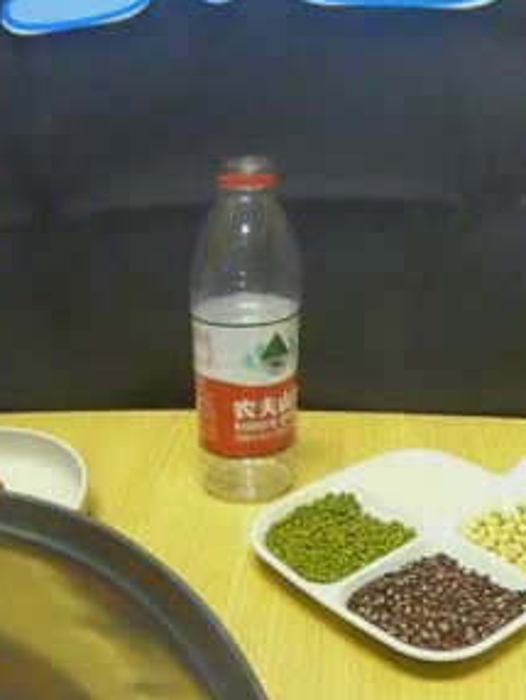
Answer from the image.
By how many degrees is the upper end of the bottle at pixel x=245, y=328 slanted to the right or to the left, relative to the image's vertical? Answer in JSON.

{"direction": "none", "degrees": 0}

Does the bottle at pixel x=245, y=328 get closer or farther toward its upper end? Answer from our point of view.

Closer.

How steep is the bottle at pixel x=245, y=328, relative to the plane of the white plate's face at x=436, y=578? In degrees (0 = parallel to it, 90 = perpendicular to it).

77°.

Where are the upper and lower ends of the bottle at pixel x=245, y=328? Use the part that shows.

x=248, y=157 and x=248, y=500

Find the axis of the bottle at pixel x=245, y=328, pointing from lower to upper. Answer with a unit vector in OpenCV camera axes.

x=-0.01, y=-0.98, z=-0.17

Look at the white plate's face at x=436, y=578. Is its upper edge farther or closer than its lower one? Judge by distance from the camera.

Farther.

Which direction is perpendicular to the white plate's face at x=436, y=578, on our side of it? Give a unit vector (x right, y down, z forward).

x=-0.06, y=-0.92, z=-0.38

